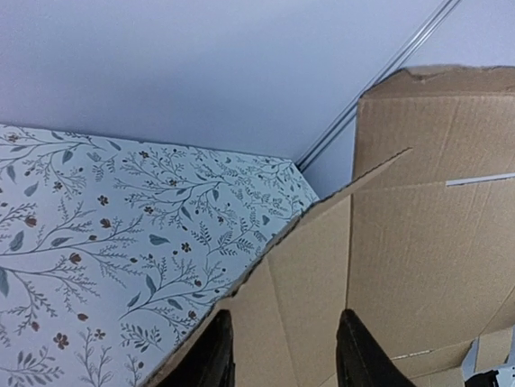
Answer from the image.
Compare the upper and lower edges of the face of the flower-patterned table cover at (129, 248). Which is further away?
upper
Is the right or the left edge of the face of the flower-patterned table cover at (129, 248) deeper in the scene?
right
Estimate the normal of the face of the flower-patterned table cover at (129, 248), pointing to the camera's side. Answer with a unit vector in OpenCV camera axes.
[0.58, -0.64, -0.51]
